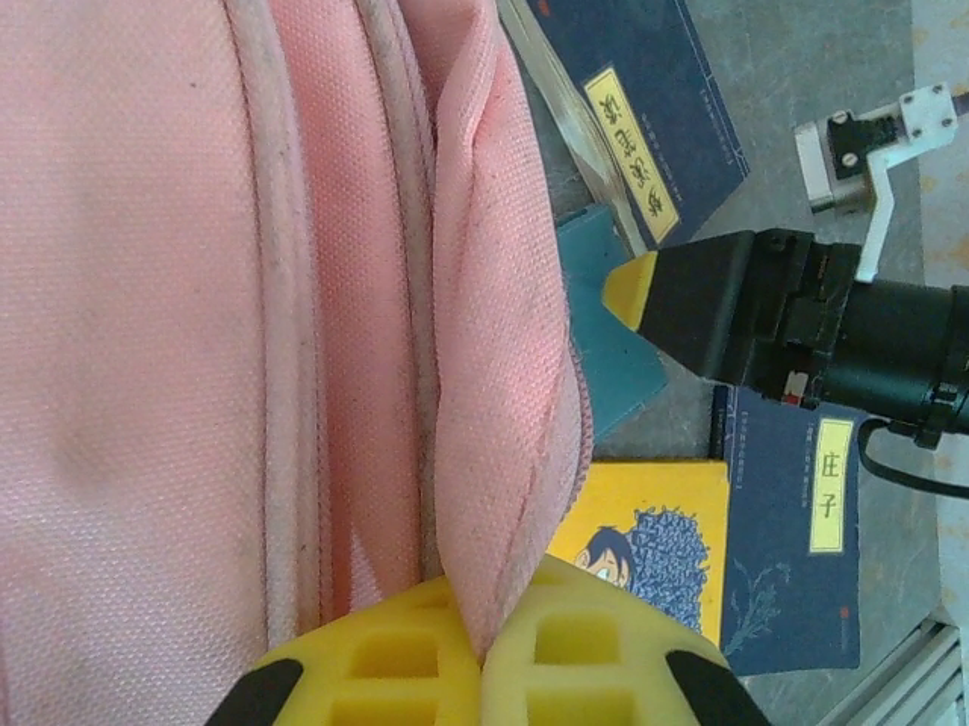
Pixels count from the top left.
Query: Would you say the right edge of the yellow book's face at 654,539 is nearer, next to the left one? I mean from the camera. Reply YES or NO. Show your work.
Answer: Normal (right, down, forward): x=0.56, y=-0.01, z=-0.83
Result: NO
